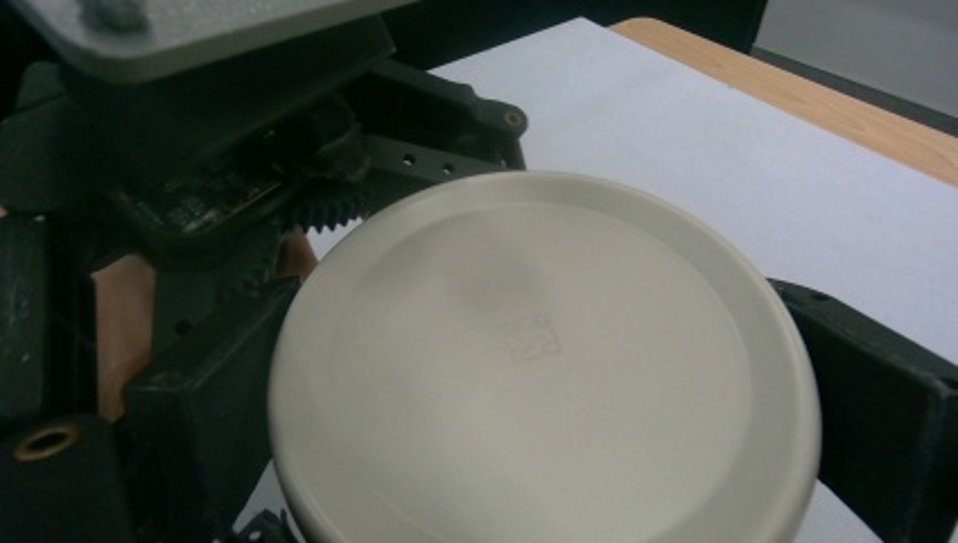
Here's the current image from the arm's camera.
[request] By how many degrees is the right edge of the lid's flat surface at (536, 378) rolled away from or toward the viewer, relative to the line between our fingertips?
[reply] 0 degrees.
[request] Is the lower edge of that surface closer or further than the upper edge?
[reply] Closer.
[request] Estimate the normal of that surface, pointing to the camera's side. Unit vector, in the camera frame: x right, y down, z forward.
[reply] (0.02, -0.60, -0.80)
